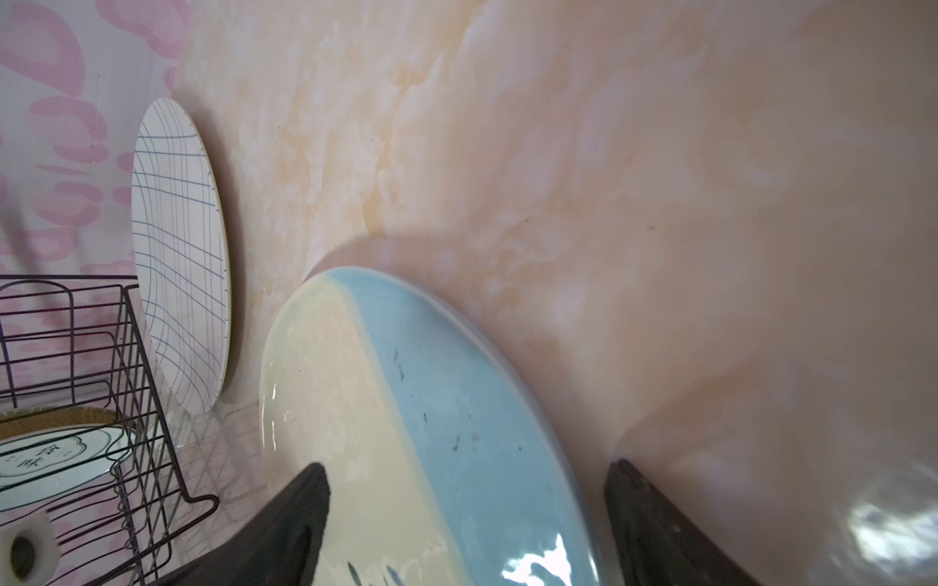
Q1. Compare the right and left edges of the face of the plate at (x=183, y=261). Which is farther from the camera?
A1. Left

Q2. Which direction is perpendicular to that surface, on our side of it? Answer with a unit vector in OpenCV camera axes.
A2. [-0.57, 0.10, -0.82]

